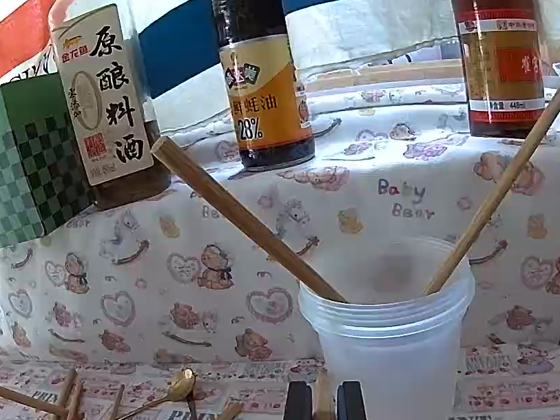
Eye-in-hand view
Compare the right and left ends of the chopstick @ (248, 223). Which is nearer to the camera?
Left.
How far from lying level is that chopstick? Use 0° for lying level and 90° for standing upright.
53°.
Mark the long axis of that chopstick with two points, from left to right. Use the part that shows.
(156, 141) and (341, 306)
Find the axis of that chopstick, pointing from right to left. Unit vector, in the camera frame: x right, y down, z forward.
x=-0.57, y=-0.57, z=-0.59
